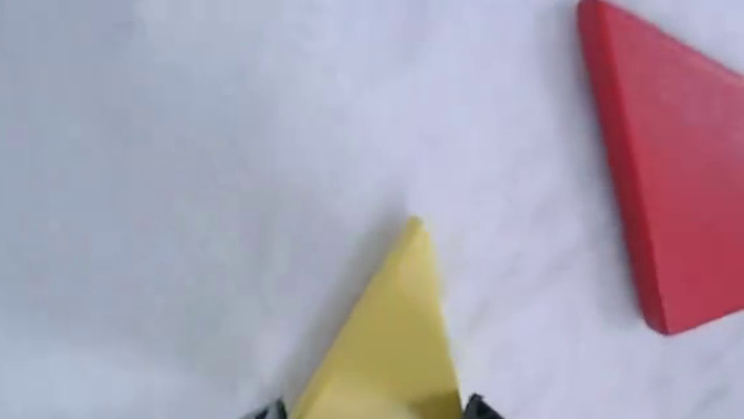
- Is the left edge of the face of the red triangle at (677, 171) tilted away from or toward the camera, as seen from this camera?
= toward
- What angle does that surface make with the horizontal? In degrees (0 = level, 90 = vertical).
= 2 deg
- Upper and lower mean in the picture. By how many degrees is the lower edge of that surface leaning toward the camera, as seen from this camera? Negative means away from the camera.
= -3
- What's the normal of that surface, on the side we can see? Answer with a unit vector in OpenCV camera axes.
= [0.16, 0.06, -0.99]
